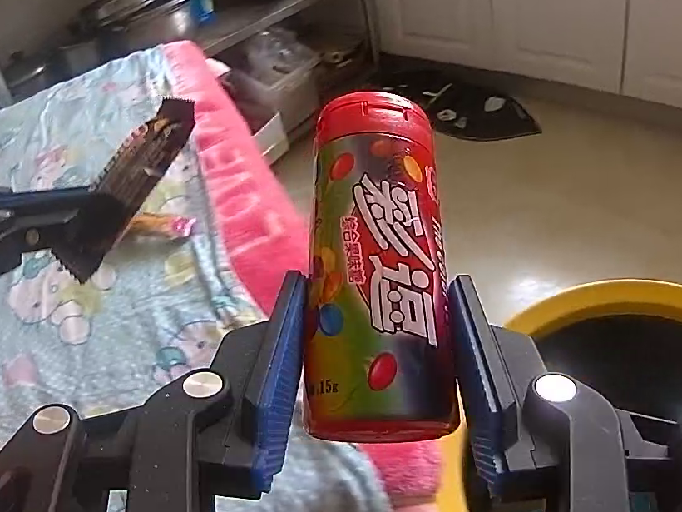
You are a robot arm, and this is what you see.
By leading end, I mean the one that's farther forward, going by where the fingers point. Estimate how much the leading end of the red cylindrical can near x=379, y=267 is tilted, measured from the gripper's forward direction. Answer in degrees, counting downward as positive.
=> -38
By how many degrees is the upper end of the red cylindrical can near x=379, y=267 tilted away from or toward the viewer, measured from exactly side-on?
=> Away from the viewer by 29°.
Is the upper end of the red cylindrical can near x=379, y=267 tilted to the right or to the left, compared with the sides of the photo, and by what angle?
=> 0°.
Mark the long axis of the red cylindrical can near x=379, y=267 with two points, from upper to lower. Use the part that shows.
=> x=379, y=91 and x=379, y=441
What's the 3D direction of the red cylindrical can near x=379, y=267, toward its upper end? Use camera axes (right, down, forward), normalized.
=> (0.04, -0.90, 0.44)
